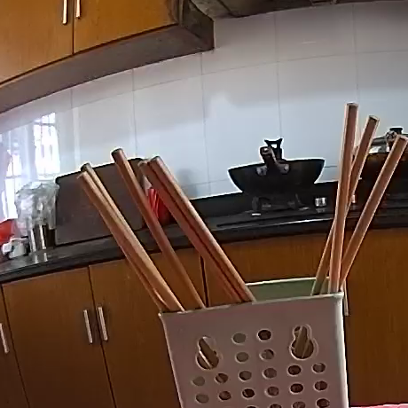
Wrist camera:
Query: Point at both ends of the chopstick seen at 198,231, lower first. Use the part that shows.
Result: 249,303 and 149,160
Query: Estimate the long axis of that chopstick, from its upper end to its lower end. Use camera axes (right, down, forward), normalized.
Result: x=0.54, y=0.79, z=0.27
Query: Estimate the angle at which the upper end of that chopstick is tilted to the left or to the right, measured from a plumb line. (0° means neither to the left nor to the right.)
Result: 28 deg left
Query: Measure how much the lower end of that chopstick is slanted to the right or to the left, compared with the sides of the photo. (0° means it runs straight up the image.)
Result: 35 deg right
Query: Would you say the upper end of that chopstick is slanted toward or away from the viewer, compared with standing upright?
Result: toward
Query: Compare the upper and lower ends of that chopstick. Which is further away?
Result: lower
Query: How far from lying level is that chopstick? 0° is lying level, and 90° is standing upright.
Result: 58 deg
